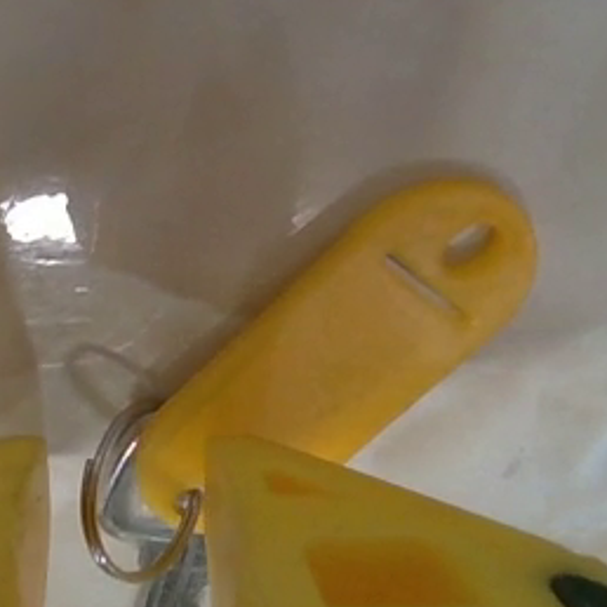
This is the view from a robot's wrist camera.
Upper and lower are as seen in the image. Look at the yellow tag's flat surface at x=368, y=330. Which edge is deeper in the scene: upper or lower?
Lower

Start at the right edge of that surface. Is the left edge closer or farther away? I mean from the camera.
Closer

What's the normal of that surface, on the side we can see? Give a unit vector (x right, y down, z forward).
(0.32, 0.55, -0.77)

